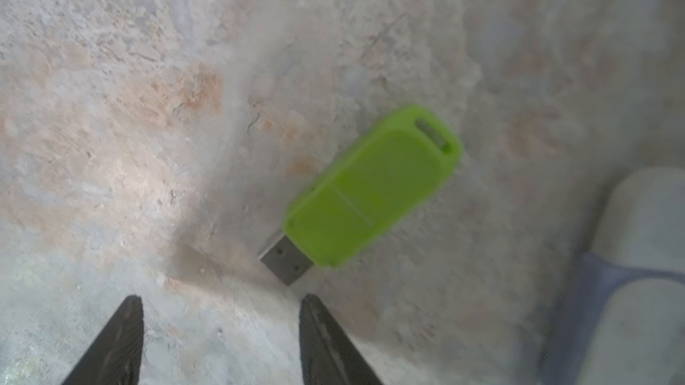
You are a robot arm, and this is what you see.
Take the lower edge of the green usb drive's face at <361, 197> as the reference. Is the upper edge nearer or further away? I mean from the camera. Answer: Nearer.
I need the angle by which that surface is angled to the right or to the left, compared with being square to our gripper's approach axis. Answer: 13 deg left.
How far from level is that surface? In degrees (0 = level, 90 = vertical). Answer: 2 deg.
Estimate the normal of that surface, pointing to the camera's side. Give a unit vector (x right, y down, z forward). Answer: [0.11, 0.43, -0.90]
